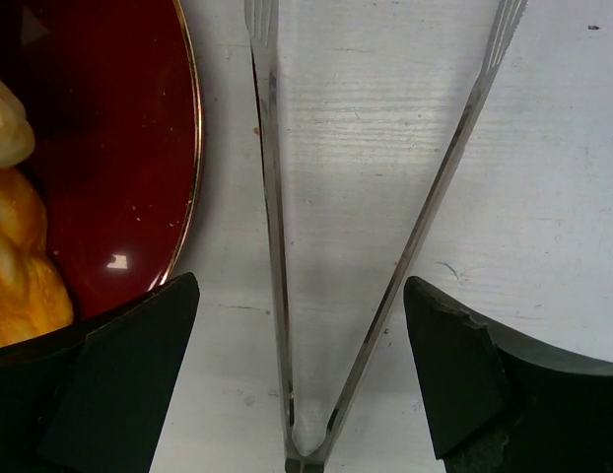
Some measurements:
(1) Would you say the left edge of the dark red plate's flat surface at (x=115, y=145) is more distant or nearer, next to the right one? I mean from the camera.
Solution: More distant
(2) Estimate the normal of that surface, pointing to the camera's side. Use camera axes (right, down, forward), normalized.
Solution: [-0.16, 0.16, -0.97]
